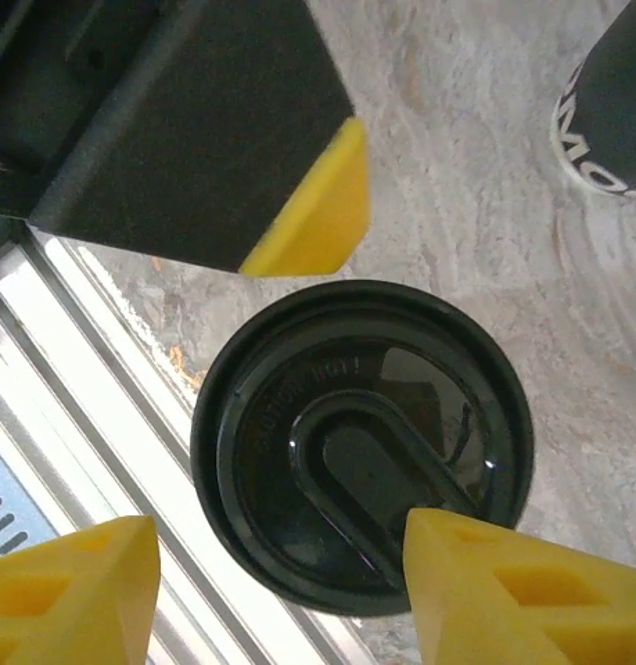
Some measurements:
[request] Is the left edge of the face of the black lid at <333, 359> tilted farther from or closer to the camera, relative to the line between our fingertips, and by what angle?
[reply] Farther from the camera by 2 deg
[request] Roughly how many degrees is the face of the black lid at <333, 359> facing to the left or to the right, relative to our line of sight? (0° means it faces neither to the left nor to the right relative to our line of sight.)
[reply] To the right by 4 deg
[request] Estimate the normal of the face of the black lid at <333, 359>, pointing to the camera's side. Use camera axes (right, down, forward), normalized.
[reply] (0.04, -0.02, -1.00)
